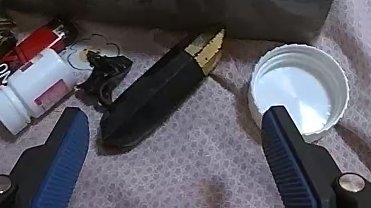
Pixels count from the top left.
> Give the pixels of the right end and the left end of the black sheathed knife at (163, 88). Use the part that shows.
(224, 29) and (101, 145)
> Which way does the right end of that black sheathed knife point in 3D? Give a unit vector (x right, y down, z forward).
[0.68, -0.68, 0.26]
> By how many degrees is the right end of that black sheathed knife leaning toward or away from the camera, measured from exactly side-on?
15° away
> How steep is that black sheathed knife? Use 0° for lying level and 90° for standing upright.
0°
